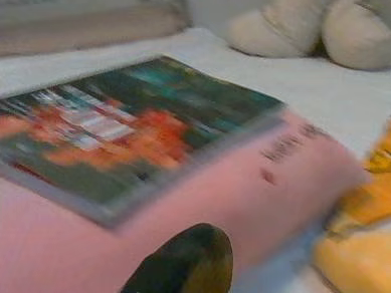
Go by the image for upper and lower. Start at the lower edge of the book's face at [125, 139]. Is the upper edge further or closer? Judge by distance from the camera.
Further.
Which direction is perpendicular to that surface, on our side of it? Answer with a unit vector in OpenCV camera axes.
(0.04, -0.85, -0.53)
